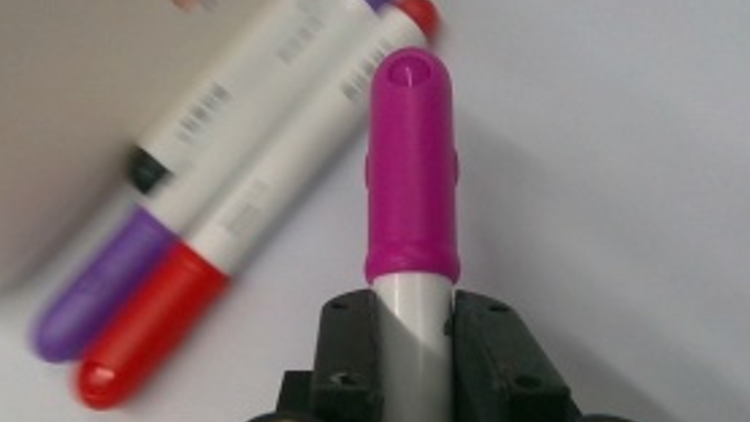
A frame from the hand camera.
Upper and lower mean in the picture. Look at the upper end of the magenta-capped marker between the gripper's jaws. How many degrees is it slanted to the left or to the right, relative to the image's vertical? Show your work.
Ends: upper (417, 46); lower (411, 280)
Result: 1° right
